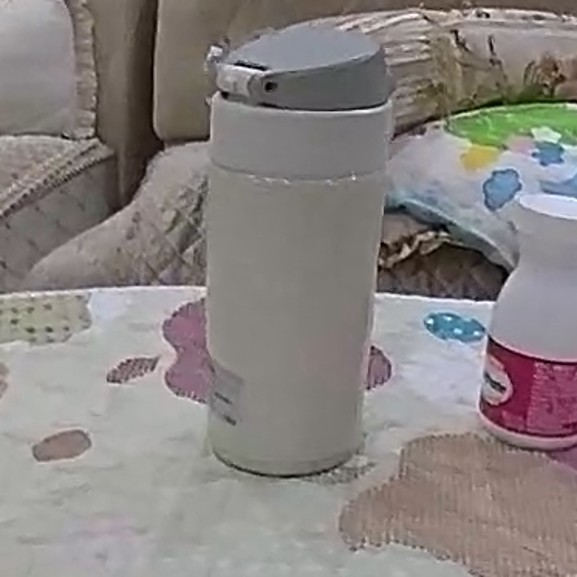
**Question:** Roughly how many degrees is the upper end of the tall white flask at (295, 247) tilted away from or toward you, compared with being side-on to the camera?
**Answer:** 21 deg toward me

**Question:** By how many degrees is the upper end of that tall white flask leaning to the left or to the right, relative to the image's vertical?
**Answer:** 3 deg to the right

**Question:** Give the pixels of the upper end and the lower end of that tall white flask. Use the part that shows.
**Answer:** (309, 24) and (287, 475)

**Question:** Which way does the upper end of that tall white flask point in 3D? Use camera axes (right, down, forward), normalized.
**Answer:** x=0.02, y=-0.92, z=-0.38

